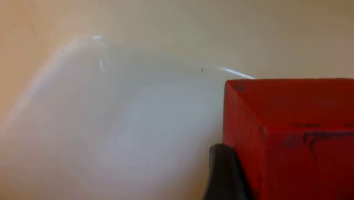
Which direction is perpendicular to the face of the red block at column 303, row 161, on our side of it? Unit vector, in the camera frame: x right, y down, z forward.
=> (0.00, 0.12, -0.99)
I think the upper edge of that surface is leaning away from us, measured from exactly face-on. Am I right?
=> no
